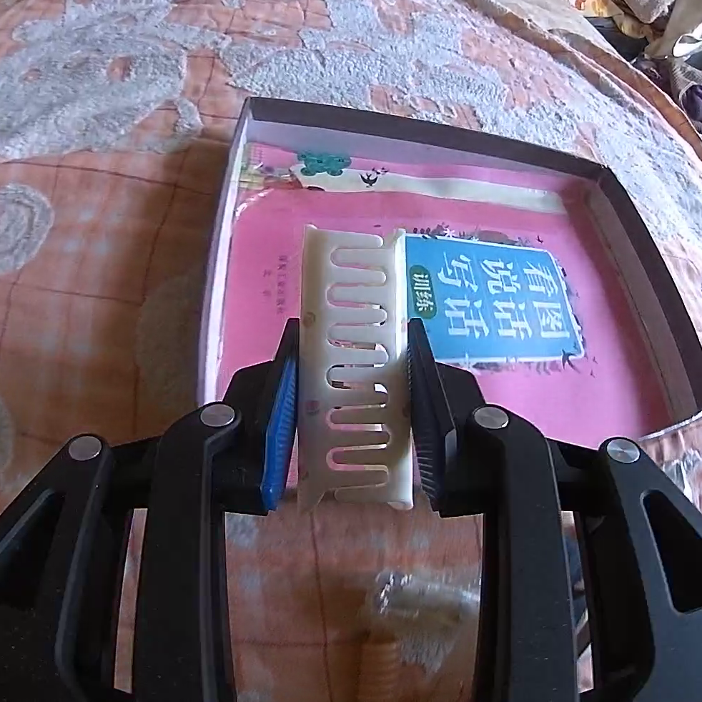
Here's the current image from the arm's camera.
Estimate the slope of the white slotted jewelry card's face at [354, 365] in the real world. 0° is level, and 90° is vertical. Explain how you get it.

Normal (right, down, forward): [0.08, -0.05, -1.00]
Up: [0.23, -0.40, -0.89]
Result: 23°.

